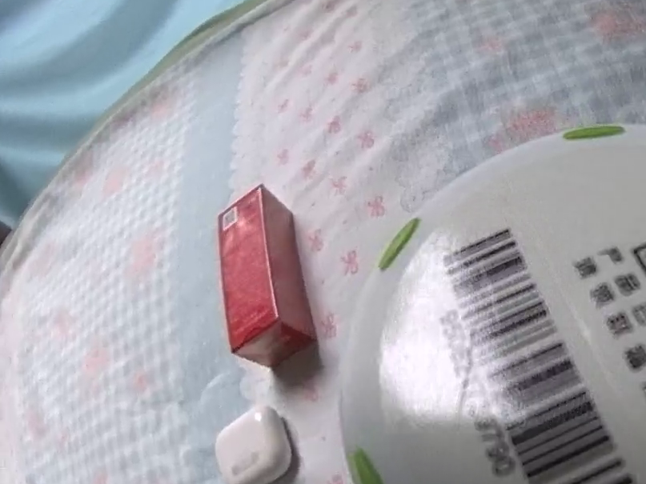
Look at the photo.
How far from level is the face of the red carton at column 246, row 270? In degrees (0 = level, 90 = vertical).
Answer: 1 degree
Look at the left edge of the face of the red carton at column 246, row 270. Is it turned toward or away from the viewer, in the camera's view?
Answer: away
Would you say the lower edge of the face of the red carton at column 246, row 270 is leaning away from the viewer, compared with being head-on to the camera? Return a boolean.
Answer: false
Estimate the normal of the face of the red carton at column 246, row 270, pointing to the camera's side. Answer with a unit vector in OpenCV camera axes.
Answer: (-0.53, -0.43, -0.73)
